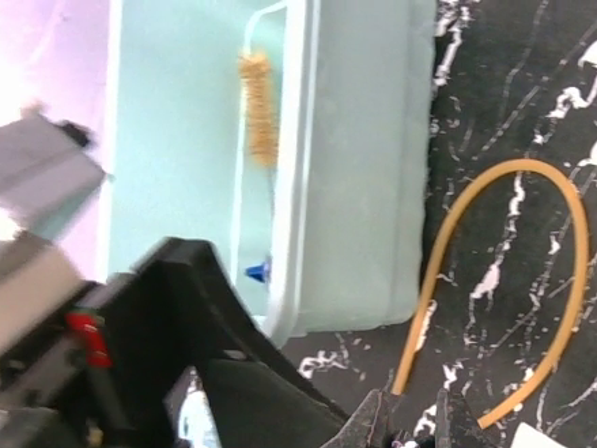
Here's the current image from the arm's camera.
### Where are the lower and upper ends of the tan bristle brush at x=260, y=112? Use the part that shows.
x=265, y=168 and x=254, y=52

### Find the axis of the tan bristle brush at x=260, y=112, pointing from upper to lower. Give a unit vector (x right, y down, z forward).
(0.07, 0.99, -0.07)

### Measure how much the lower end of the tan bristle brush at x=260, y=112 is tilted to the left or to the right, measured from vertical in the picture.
6° right.

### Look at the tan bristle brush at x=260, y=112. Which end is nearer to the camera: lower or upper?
Lower.

